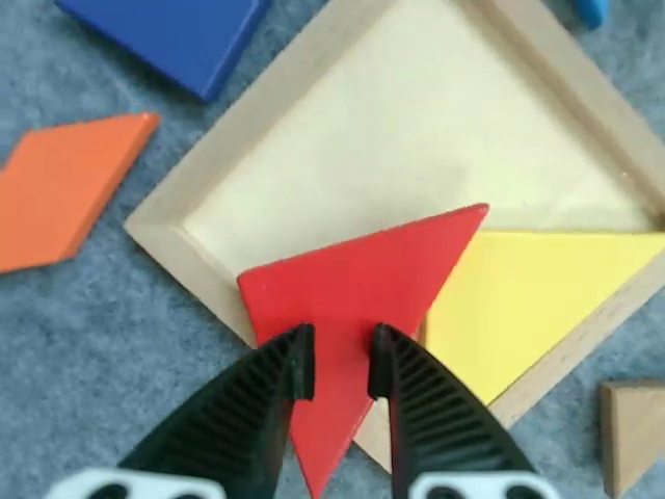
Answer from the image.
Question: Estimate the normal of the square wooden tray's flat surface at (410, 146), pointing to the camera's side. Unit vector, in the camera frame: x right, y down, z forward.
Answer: [0.00, 0.15, -0.99]

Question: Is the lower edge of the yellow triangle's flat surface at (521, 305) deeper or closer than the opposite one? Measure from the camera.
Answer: deeper

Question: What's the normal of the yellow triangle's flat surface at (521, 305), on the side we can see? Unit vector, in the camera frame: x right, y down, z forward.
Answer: [0.01, 0.14, -0.99]

